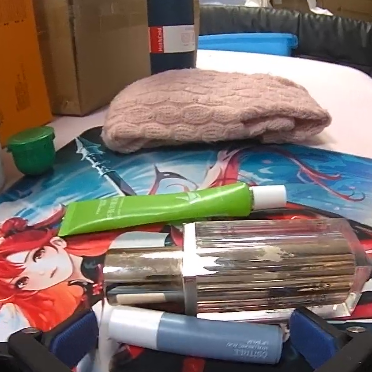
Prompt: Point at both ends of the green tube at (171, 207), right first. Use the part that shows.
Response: (286, 195) and (56, 221)

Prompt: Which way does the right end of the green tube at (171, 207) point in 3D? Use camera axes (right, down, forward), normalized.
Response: (0.99, -0.11, -0.03)

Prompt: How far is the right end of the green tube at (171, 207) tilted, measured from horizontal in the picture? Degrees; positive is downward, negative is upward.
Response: -6

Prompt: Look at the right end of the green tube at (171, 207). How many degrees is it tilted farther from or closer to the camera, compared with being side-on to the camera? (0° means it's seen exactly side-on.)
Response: Closer to the camera by 5 deg.

